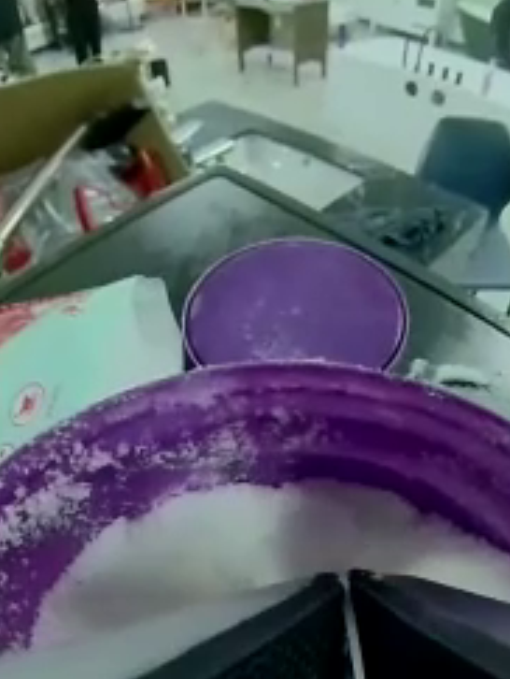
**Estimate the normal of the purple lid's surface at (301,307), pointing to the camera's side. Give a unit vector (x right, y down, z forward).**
(-0.11, -0.57, -0.82)

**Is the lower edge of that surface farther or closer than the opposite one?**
Closer.

